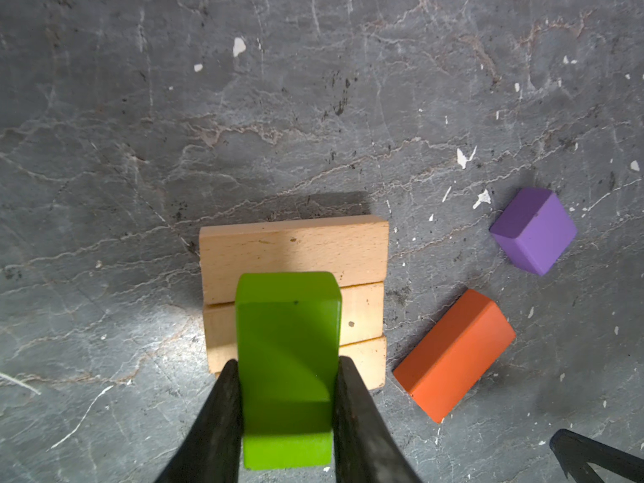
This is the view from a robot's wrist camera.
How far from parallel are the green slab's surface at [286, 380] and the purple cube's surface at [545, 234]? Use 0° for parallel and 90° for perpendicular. 12 degrees
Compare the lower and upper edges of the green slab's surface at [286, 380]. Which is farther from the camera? lower
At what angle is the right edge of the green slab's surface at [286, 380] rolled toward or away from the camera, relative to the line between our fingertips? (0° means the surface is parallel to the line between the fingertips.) 2 degrees away
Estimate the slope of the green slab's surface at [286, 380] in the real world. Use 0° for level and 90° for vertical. 12 degrees
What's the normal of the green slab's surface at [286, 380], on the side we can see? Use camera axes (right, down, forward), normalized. x=0.16, y=0.34, z=-0.93
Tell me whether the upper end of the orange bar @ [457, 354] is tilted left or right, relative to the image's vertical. right
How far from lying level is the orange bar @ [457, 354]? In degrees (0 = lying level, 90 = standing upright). 0 degrees
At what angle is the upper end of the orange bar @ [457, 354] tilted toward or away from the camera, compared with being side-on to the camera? 5 degrees away
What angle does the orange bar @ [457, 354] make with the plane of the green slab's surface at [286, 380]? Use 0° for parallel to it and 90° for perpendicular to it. 11 degrees
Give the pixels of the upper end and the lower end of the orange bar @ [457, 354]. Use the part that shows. [498, 304] and [416, 403]
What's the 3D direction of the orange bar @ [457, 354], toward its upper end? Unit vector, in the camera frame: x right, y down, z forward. x=0.68, y=-0.74, z=0.05
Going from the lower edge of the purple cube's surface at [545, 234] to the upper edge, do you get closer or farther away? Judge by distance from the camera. closer
